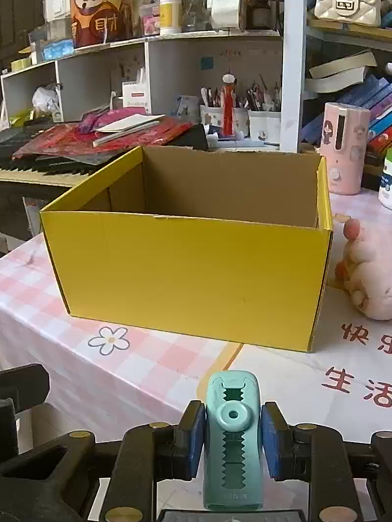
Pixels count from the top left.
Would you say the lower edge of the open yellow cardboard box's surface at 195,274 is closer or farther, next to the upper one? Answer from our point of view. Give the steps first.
Normal (right, down, forward): [-0.28, 0.52, -0.81]
Result: farther
